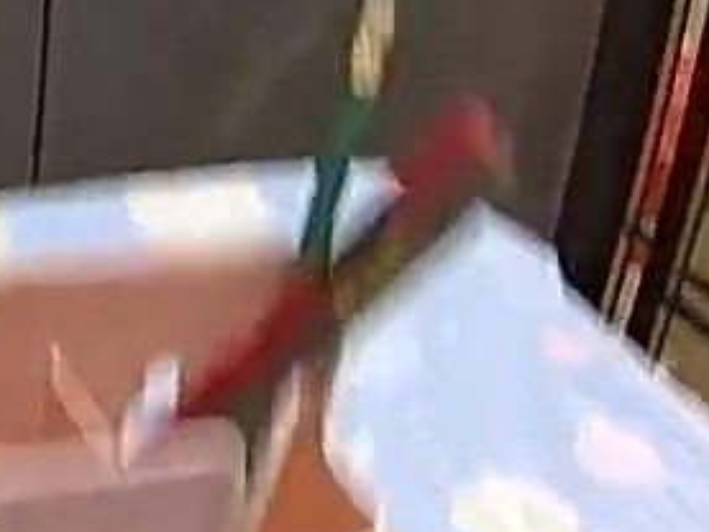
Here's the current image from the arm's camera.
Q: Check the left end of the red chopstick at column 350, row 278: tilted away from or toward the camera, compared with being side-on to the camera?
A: Away from the camera.
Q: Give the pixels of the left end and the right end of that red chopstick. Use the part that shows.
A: column 190, row 427 and column 505, row 125
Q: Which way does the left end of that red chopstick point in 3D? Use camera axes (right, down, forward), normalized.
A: (-0.69, 0.63, 0.35)
